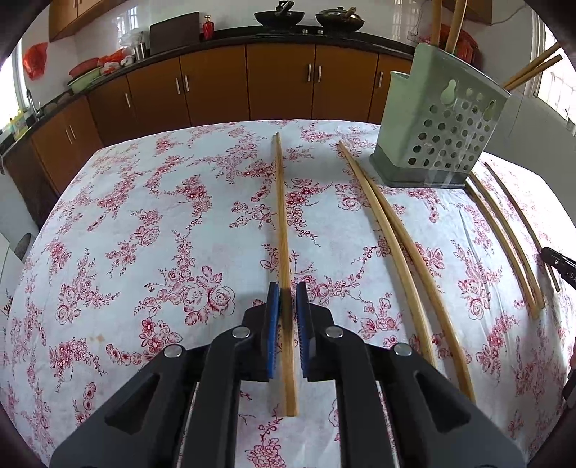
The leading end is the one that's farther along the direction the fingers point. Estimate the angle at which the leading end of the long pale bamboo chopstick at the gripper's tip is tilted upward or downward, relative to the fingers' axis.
up by 35°
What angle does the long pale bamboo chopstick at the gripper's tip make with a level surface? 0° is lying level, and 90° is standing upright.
1°
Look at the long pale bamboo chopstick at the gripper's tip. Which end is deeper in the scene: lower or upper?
upper
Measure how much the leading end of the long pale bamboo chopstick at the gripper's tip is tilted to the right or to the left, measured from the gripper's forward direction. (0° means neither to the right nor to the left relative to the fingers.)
left by 3°
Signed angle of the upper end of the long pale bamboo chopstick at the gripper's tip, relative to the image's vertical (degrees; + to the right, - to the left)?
-3
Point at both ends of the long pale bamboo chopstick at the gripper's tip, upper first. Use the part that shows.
278,132 and 291,416
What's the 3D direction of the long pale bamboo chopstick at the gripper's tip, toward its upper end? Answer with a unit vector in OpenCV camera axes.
(-0.05, -0.77, 0.63)
